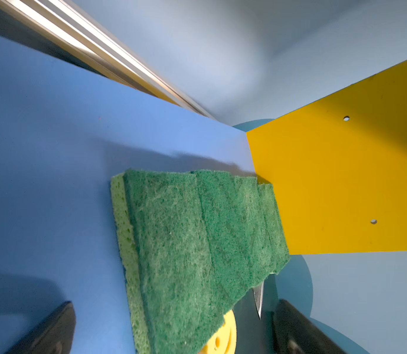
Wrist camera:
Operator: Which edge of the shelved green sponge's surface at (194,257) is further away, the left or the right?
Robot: the right edge
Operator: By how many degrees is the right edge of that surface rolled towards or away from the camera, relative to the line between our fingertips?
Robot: 46 deg away from the camera
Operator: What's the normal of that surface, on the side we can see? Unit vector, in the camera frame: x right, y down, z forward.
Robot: (0.81, -0.24, -0.53)
